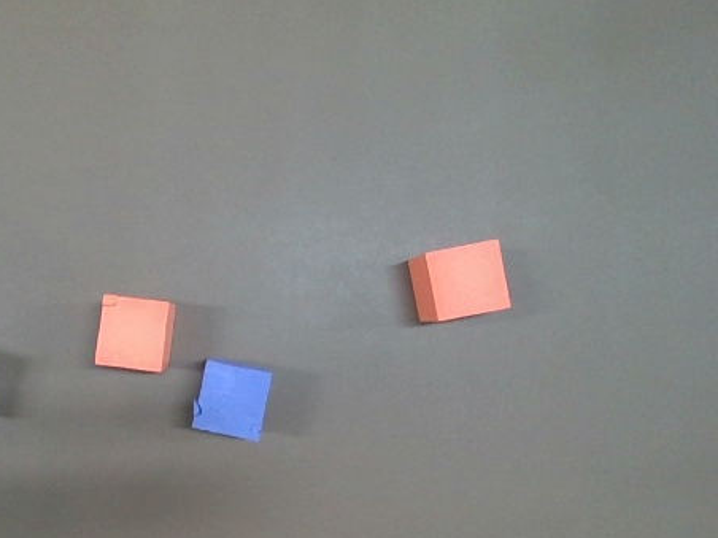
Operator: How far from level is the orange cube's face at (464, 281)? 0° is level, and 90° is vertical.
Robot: 1°.
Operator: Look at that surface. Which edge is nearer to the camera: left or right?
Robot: The left edge.
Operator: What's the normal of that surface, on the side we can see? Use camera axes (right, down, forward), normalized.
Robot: x=0.15, y=-0.09, z=-0.98
